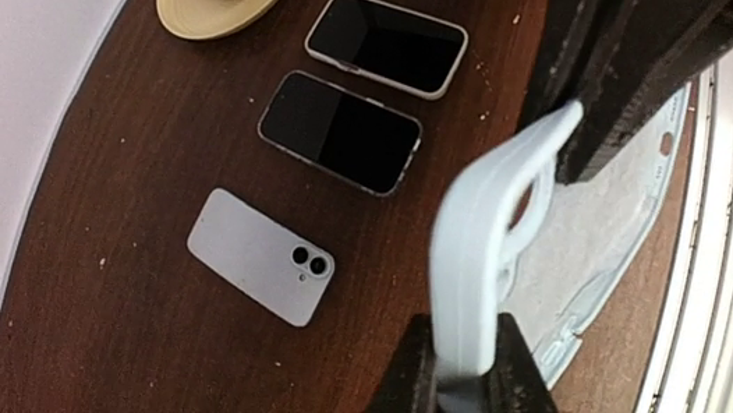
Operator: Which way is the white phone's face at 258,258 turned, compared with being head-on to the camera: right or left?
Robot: Left
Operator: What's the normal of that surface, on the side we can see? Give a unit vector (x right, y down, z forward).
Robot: x=-0.29, y=-0.17, z=-0.94
